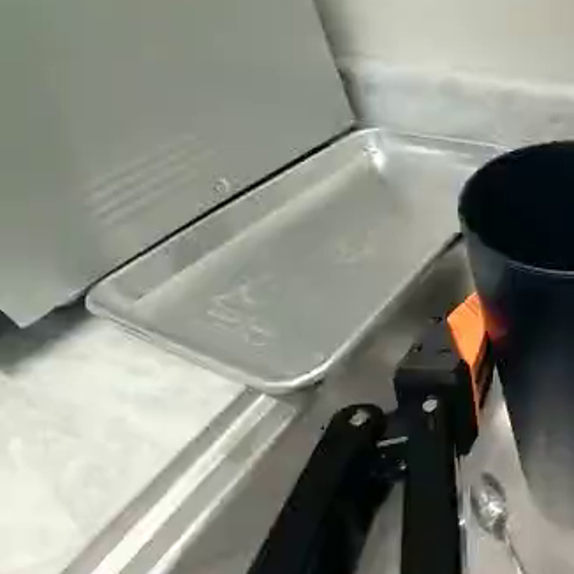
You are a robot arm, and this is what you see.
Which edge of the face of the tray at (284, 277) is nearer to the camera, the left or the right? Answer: Right
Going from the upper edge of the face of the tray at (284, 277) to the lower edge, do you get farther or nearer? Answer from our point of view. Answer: Nearer
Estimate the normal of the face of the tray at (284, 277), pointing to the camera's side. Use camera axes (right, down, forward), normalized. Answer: x=-0.38, y=-0.69, z=-0.62
